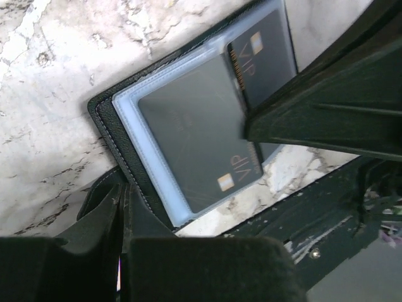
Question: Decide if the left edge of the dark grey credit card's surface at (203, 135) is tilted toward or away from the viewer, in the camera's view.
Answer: toward the viewer

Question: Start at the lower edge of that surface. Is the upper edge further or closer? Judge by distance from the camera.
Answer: closer

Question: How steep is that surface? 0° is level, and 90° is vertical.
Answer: 11 degrees

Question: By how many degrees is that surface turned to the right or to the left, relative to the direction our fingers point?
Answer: 19 degrees to the right

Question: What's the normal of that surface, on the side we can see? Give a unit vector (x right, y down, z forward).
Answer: [0.49, 0.27, -0.83]

